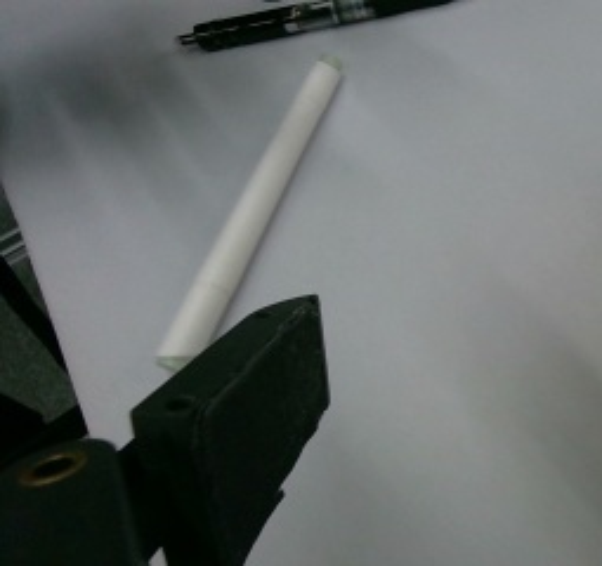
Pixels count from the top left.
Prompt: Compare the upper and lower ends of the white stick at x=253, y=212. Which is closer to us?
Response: lower

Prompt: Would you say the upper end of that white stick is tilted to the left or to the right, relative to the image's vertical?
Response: right

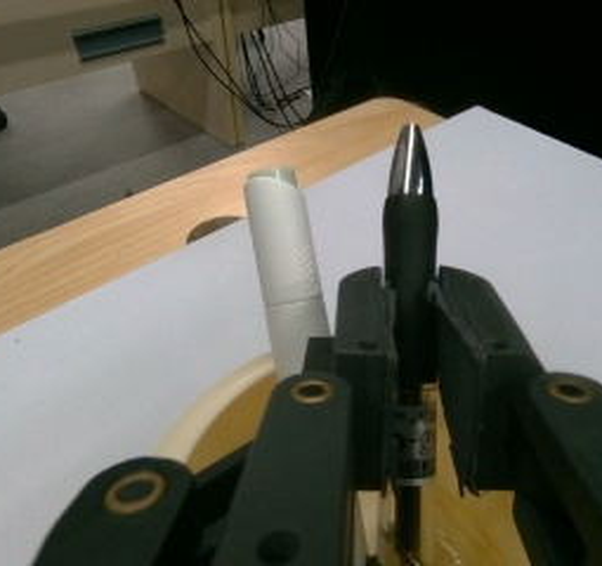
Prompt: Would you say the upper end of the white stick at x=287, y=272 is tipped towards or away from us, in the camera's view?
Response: away

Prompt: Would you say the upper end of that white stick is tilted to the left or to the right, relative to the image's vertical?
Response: left

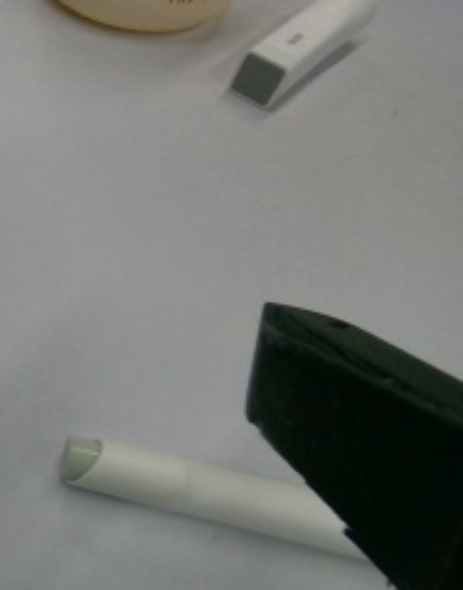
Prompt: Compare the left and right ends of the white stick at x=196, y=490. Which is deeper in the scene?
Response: right

